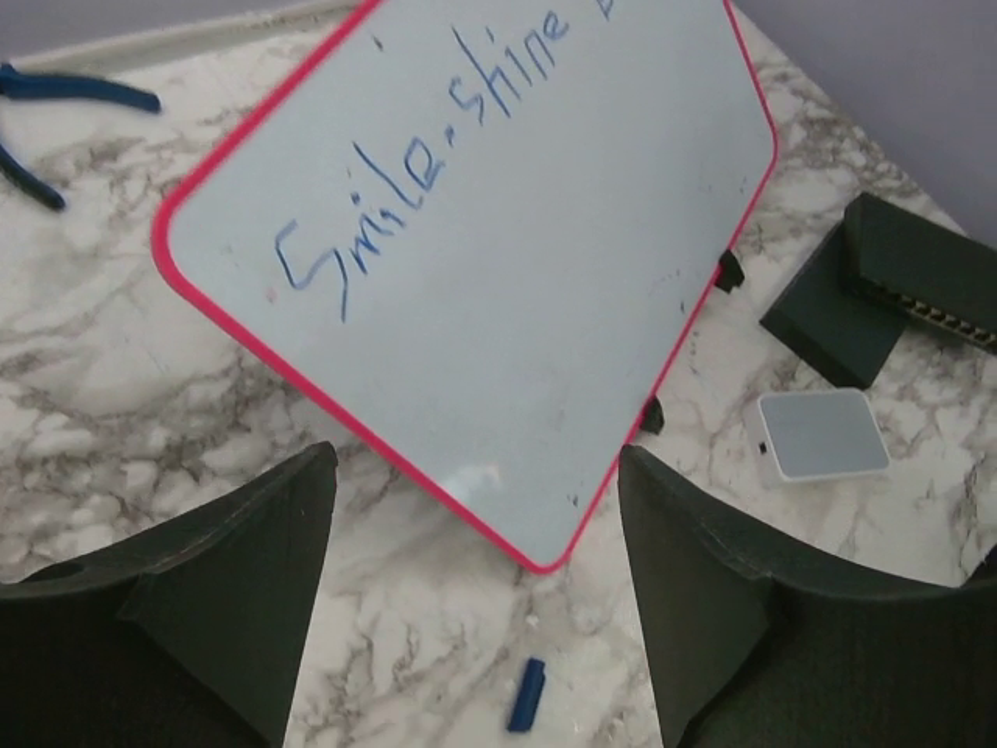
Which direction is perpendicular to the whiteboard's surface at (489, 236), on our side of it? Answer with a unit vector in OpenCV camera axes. [0.64, 0.09, -0.76]
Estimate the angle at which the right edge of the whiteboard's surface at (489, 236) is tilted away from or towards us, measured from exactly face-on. 39 degrees away
